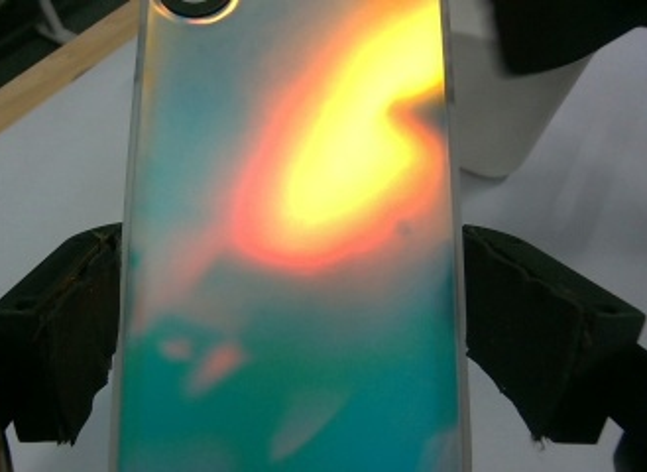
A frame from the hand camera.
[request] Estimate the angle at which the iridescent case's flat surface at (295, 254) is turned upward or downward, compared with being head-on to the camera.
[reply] up by 3 deg
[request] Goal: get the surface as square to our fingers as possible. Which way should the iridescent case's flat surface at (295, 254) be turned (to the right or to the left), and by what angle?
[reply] 0 deg
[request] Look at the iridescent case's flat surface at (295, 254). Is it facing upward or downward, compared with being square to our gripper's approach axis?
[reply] up
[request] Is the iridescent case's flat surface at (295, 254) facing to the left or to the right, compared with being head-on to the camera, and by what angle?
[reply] right by 6 deg
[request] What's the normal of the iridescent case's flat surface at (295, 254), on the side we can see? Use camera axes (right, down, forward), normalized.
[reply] x=0.17, y=-0.09, z=-0.98
